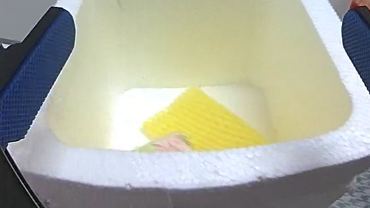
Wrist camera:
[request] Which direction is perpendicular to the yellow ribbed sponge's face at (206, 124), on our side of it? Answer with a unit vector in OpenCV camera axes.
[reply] x=-0.10, y=-0.54, z=-0.84
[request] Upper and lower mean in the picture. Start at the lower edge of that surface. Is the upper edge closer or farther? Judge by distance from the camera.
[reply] Farther
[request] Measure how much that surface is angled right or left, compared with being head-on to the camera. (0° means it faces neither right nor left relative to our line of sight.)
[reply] Left by 4 degrees
